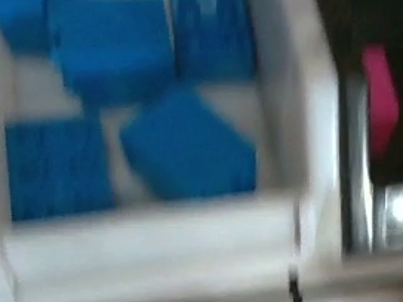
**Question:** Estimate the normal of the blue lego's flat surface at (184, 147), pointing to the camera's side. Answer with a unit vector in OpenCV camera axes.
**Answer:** [-0.06, -0.51, -0.86]

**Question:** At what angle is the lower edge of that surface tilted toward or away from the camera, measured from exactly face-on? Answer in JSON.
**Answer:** {"direction": "toward", "degrees": 31}

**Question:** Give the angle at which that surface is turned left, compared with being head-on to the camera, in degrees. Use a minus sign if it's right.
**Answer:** 5

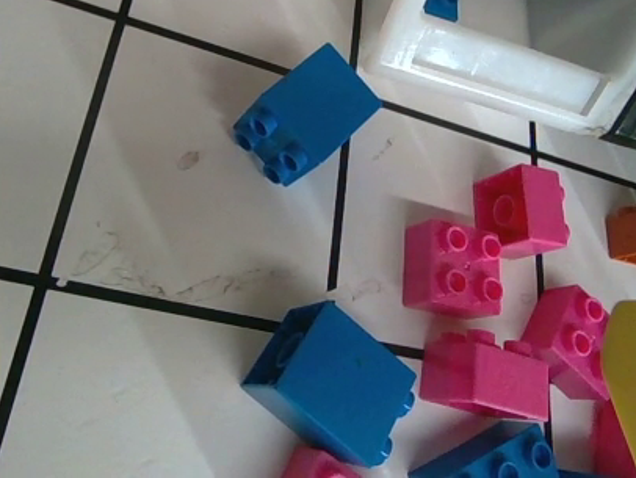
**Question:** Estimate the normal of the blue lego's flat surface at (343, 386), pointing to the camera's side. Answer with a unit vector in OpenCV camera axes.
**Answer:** [0.41, -0.19, -0.89]

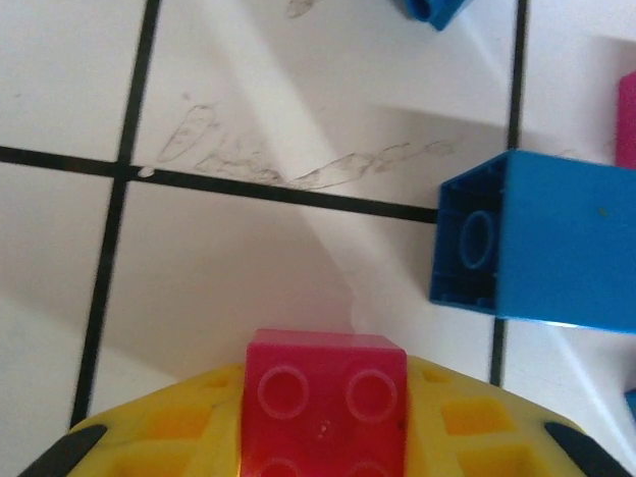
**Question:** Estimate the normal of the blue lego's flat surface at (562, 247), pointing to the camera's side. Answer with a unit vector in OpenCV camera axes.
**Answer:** [0.11, -0.09, -0.99]

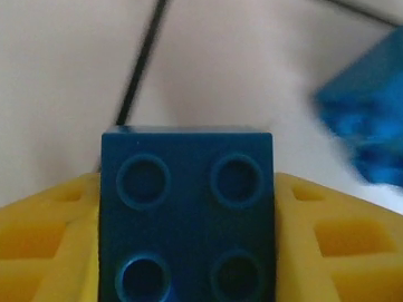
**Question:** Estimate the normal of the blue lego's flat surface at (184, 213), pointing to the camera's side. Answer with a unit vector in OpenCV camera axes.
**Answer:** [0.08, -0.04, -1.00]

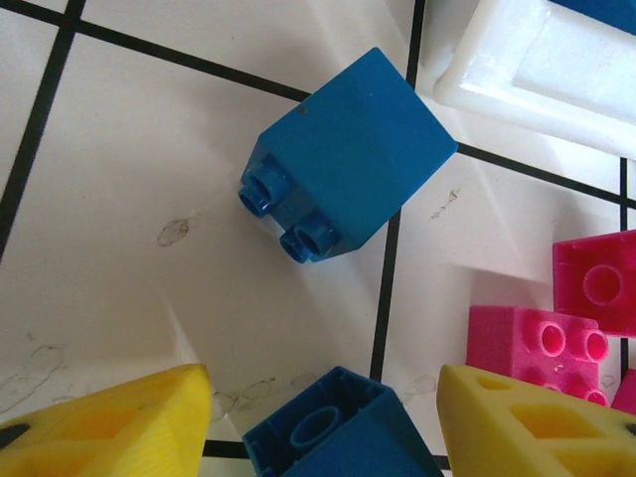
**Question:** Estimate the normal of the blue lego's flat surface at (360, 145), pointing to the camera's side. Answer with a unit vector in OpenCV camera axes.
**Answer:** [0.29, -0.14, -0.95]

